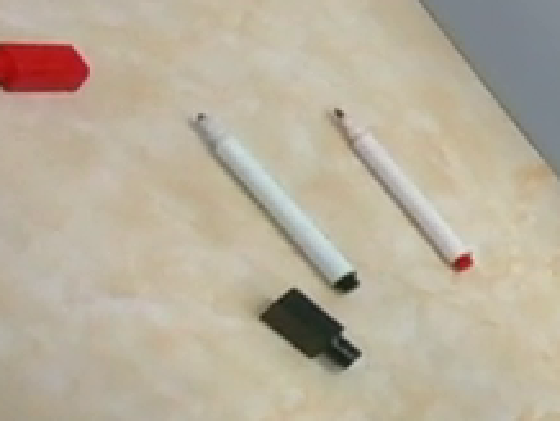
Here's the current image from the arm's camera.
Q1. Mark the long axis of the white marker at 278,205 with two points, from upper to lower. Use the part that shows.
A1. 197,115 and 353,288

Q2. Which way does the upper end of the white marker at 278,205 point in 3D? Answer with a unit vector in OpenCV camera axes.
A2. (-0.58, -0.75, 0.31)

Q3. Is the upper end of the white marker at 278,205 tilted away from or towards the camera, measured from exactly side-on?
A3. Away

